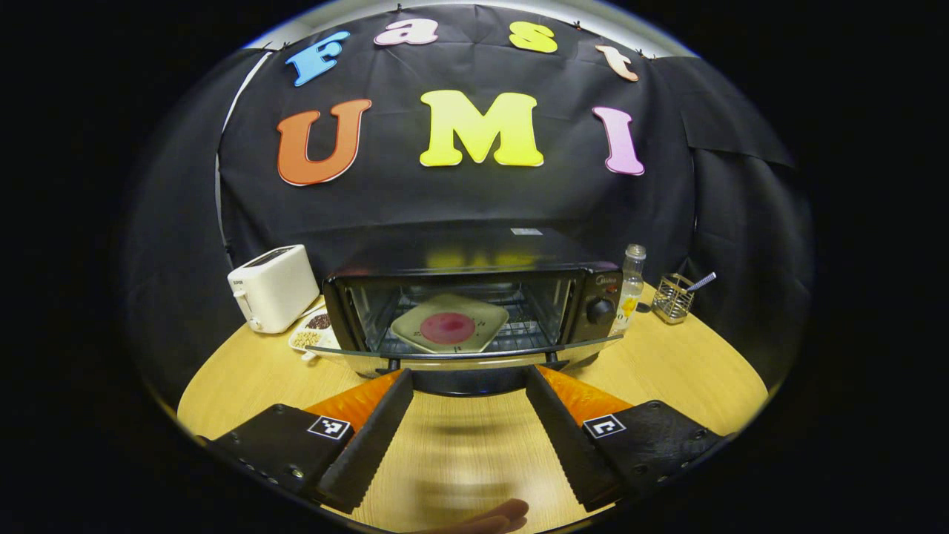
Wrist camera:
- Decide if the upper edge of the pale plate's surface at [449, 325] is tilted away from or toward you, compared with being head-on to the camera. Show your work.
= Normal (right, down, forward): [0.02, -0.86, -0.50]
Result: away
